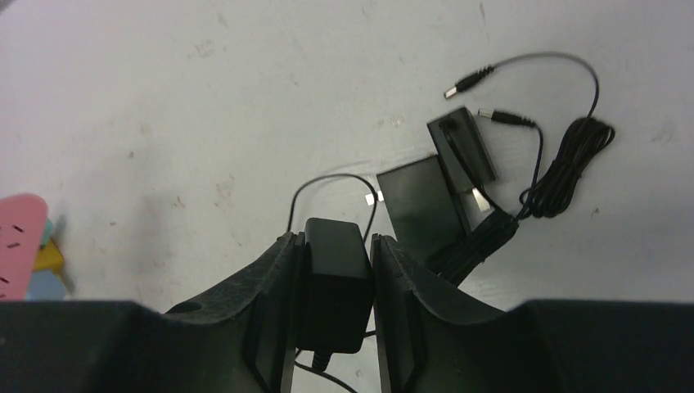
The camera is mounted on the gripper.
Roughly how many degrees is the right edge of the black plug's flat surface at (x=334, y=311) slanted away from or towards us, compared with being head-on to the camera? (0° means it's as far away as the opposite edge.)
7° away.

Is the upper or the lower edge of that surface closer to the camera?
Upper.

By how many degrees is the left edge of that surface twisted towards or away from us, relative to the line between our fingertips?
7° towards.

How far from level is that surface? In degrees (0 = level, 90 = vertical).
36°.

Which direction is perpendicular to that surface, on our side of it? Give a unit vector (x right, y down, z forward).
x=0.13, y=0.28, z=-0.95

